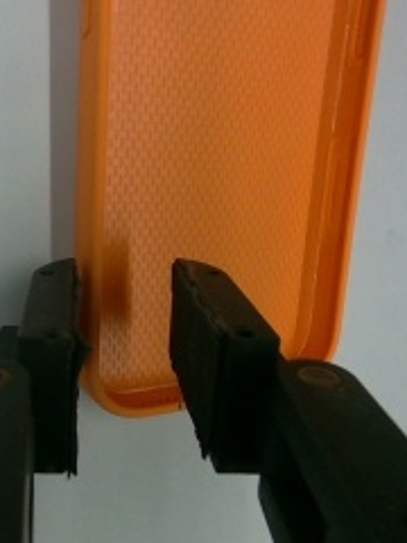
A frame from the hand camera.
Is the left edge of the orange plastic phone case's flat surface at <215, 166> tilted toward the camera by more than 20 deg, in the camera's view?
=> Yes.
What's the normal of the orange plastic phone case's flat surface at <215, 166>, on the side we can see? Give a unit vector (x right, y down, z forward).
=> (0.56, 0.17, -0.81)
